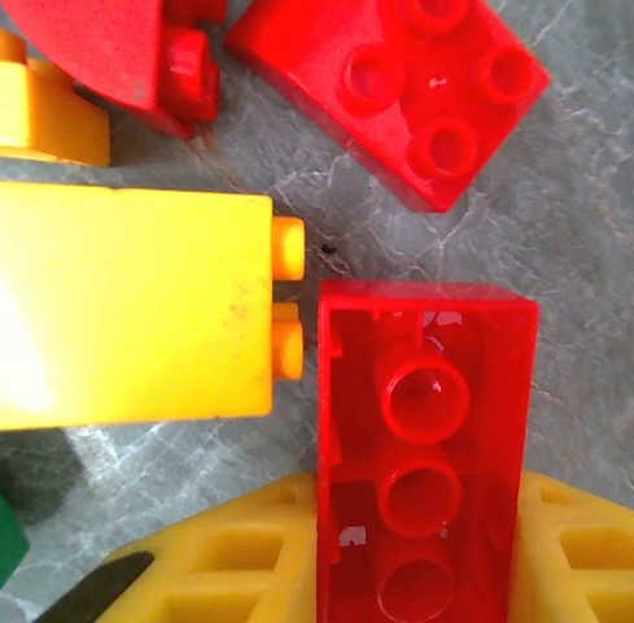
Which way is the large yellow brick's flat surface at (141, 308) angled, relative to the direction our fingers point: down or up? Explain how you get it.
Normal (right, down, forward): x=0.09, y=0.19, z=-0.98
Fingers: x=0.18, y=-0.44, z=0.88
Result: up

